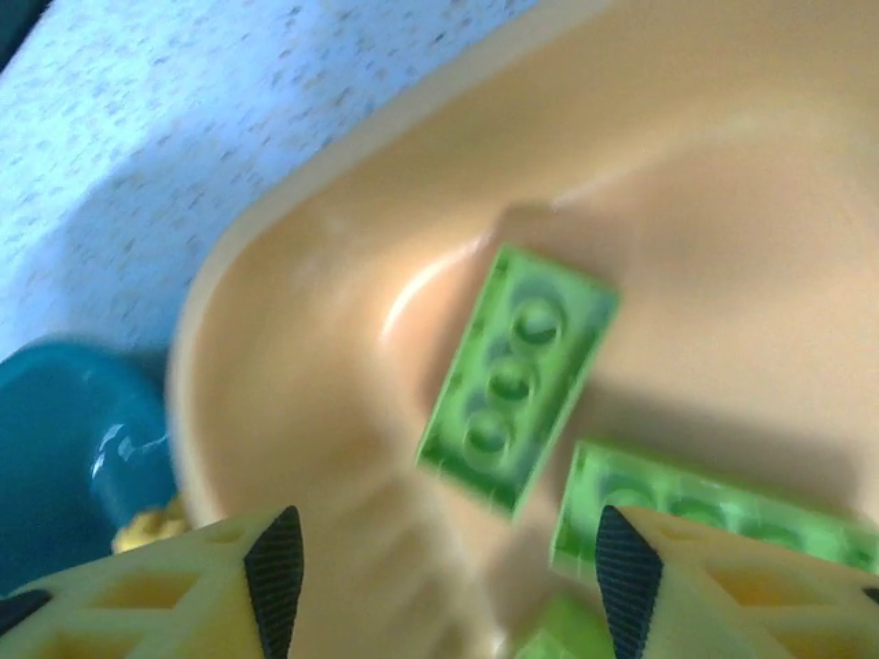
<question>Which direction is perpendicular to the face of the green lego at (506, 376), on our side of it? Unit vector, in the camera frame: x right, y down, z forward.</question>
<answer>(-0.44, 0.15, -0.88)</answer>
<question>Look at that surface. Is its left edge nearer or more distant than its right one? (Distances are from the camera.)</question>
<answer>More distant</answer>
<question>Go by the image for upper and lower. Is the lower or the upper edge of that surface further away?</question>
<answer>The lower edge</answer>
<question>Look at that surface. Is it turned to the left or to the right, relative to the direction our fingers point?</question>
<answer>To the left</answer>
